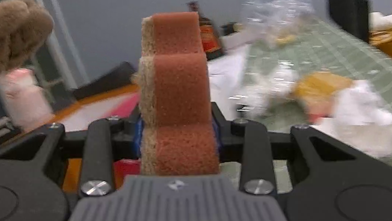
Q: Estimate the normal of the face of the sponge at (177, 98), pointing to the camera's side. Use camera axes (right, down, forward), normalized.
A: x=-0.05, y=-0.22, z=-0.97
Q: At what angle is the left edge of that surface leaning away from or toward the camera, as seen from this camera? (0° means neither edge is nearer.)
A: away from the camera by 7 degrees
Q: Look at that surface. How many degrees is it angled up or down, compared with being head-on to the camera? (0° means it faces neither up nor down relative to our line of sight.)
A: up by 15 degrees
